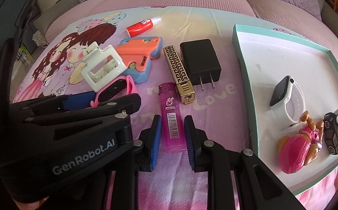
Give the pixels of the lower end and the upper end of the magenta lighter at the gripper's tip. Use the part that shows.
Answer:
(177, 152) and (166, 82)
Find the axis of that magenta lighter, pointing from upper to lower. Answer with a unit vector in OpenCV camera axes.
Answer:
[0.12, 0.82, -0.55]
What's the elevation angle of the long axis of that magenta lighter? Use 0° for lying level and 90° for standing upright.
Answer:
6 degrees.
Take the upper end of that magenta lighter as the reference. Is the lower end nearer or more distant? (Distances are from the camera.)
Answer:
Nearer.
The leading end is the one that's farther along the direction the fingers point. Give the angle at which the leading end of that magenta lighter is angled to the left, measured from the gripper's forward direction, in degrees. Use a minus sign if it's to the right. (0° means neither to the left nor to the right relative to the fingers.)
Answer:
9
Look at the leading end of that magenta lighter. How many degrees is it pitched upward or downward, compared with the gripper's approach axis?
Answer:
33 degrees up.
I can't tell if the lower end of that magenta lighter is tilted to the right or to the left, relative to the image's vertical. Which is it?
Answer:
Right.
